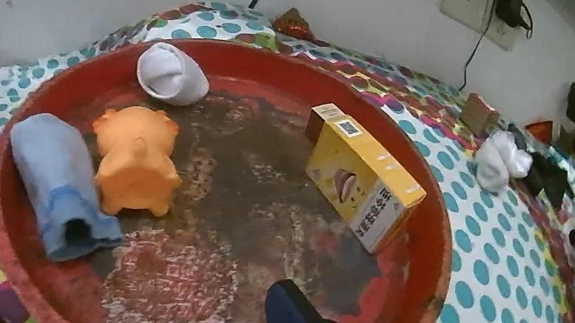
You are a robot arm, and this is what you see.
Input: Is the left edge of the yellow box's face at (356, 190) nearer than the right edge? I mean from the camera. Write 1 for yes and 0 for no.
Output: 0
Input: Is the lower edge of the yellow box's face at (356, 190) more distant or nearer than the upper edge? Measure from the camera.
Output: more distant
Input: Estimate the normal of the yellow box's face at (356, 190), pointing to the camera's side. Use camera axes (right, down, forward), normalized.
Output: x=-0.76, y=0.21, z=-0.62
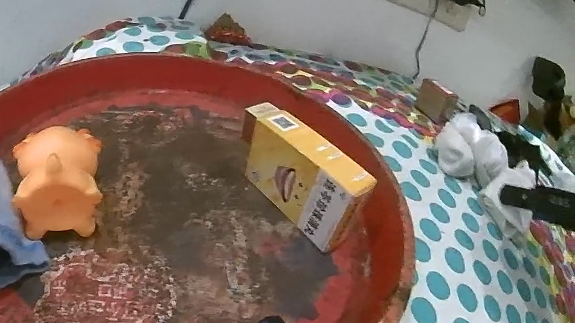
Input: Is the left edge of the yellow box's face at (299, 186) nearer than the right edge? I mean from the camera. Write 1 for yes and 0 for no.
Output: 0
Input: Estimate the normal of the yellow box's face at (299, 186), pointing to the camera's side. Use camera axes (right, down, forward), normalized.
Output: x=-0.66, y=0.26, z=-0.71
